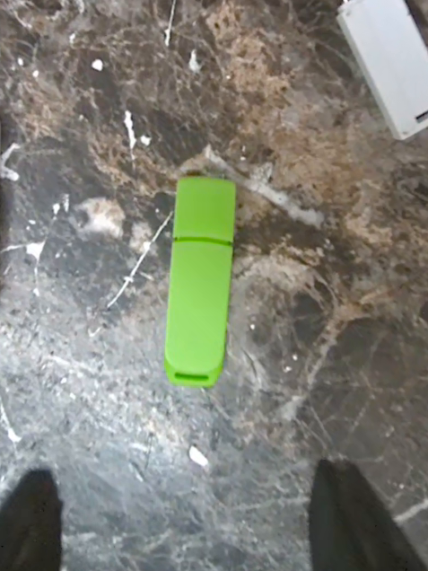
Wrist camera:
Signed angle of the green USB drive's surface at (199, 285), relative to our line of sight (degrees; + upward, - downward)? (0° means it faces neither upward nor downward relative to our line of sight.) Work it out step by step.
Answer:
Normal (right, down, forward): (0.02, 0.24, -0.97)
Result: -14
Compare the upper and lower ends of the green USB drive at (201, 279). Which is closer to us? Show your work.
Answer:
Ends: upper (210, 178); lower (191, 386)
Axis, lower to upper (right, down, forward): (0.10, -0.97, -0.24)
Result: Upper.
